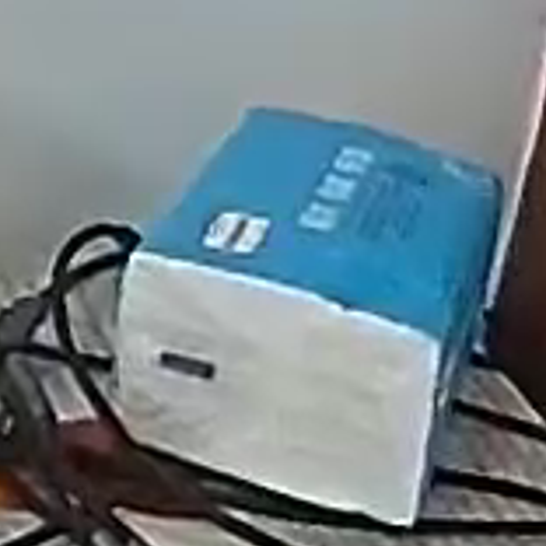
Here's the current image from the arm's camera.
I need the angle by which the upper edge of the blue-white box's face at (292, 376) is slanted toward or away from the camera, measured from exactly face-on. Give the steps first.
Normal (right, down, forward): x=-0.21, y=0.28, z=-0.94
Result: 19° toward
